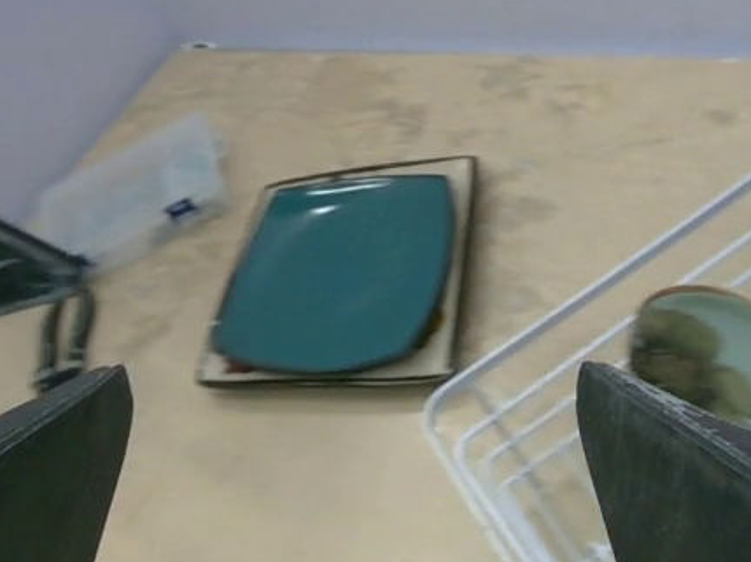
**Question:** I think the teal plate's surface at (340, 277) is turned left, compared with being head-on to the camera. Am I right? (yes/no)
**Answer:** yes

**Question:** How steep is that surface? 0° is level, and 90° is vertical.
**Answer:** 1 degree

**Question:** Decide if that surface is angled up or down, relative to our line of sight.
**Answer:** up

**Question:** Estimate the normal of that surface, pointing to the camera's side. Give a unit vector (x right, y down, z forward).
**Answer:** [-0.39, -0.56, -0.73]

